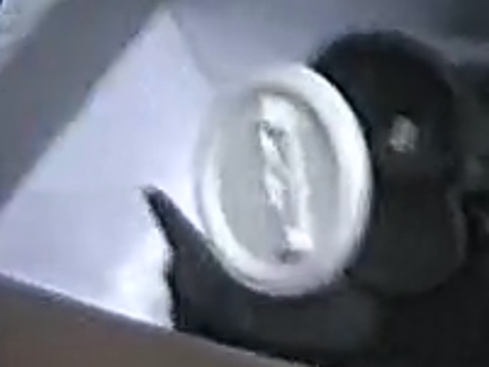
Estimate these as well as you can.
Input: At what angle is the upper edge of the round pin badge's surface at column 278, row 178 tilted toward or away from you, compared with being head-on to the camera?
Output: Away by 1 degree
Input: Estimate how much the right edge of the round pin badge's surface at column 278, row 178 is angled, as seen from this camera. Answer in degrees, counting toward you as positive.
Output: 45
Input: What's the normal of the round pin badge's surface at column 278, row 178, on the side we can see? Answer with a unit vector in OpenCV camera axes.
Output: [-0.73, -0.02, -0.69]
